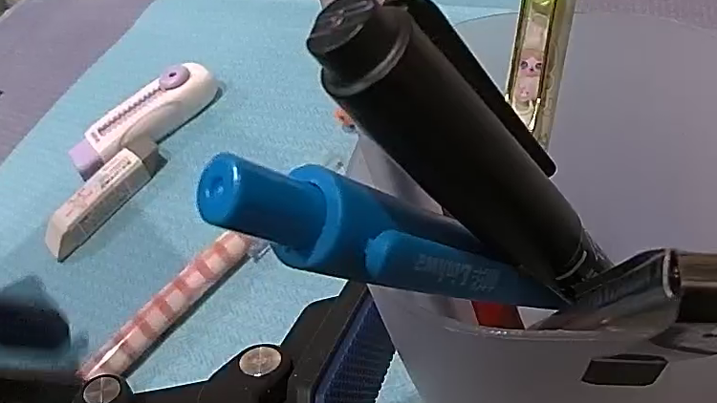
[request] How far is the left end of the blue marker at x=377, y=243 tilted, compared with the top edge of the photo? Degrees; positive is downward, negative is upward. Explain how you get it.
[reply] Ends: left x=199, y=177; right x=562, y=295
Result: -18
